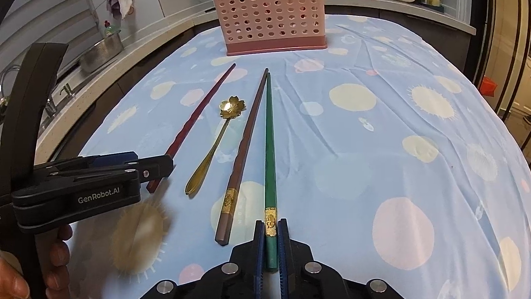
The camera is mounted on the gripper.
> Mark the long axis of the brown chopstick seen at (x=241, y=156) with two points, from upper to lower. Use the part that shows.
(x=267, y=68) and (x=220, y=245)
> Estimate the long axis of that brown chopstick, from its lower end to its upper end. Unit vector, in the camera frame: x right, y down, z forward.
x=0.12, y=-0.70, z=0.70
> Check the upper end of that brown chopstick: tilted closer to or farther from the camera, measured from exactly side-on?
farther
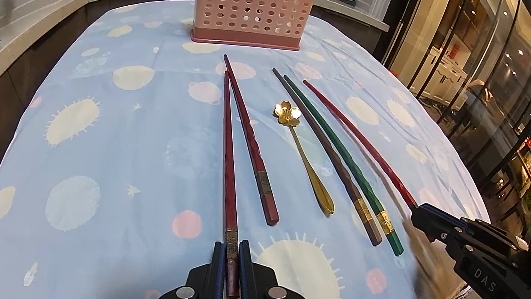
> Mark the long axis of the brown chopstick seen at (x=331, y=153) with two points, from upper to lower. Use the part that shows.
(x=273, y=68) and (x=377, y=244)
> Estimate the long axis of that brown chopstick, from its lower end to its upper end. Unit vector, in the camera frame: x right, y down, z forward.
x=-0.32, y=-0.73, z=0.60
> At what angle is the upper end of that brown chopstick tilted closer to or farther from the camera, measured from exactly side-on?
35 deg farther
